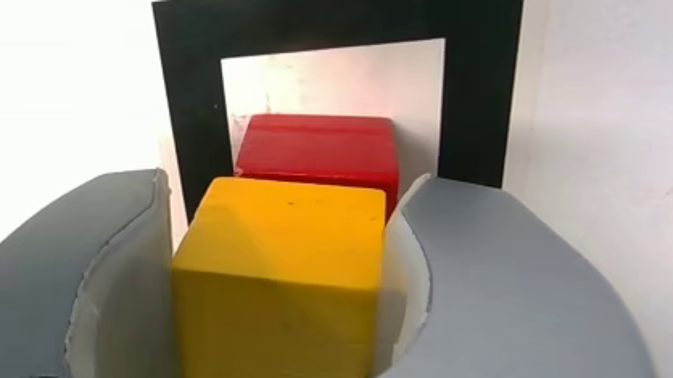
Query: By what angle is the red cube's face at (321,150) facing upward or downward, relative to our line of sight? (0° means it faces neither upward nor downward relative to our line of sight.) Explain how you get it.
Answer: Normal (right, down, forward): [0.08, -0.88, -0.47]
Result: 65 degrees up.
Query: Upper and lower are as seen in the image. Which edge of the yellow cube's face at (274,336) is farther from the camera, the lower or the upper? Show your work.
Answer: Normal (right, down, forward): [-0.02, 0.37, -0.93]
Result: Lower.
